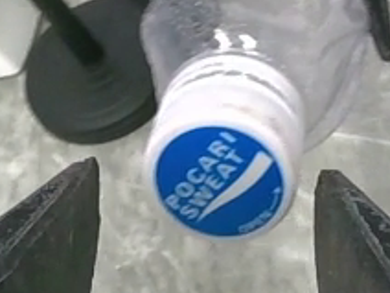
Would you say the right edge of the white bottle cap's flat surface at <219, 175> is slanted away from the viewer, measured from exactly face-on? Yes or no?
No
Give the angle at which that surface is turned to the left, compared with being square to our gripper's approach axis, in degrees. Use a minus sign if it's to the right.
7
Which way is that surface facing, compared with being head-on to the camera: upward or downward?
Downward
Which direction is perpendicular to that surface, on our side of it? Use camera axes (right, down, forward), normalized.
x=-0.17, y=0.49, z=-0.85
